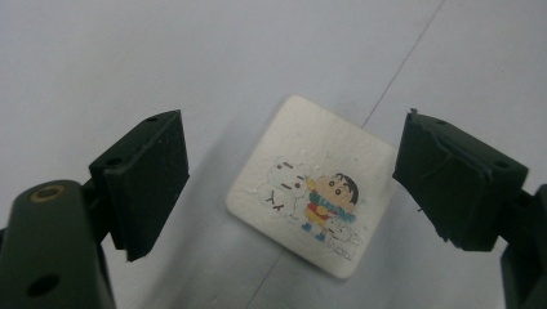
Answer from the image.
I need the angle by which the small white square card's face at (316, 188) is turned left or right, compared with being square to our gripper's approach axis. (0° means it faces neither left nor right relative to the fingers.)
1 deg right.

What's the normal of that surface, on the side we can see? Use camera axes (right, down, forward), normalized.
(0.02, -0.20, -0.98)

